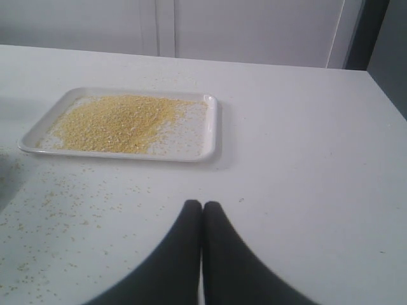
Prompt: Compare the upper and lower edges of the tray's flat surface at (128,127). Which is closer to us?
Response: Lower

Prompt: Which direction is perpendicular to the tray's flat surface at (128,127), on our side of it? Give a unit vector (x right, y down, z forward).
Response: [0.02, -0.78, -0.62]

